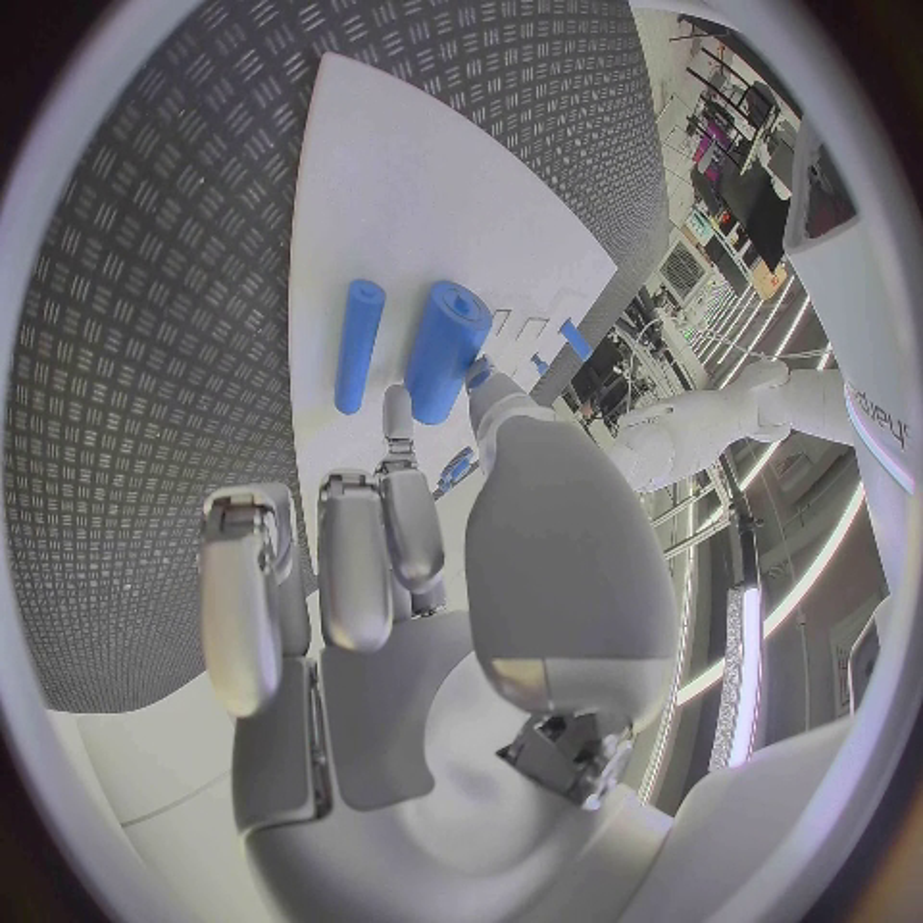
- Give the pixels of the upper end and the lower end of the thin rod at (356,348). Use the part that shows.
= (370,282) and (345,414)
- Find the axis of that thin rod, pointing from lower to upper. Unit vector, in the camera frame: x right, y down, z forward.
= [0.44, -0.61, -0.66]
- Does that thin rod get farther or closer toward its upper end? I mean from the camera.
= Closer
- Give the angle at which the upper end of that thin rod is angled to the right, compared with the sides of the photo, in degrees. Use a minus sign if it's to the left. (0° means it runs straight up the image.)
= 11
